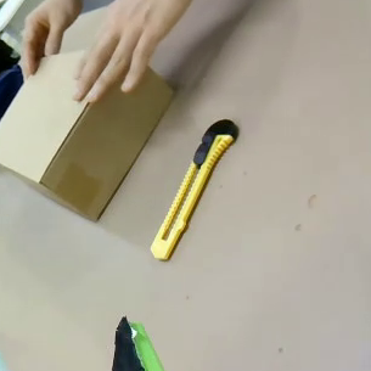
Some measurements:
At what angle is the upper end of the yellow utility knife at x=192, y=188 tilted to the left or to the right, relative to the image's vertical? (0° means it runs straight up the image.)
to the right by 26°
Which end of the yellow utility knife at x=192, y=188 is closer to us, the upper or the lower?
the lower end
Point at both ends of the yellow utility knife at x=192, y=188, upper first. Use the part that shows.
x=224, y=117 and x=156, y=258
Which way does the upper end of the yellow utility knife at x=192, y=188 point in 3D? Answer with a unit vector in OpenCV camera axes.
[0.44, -0.87, 0.23]
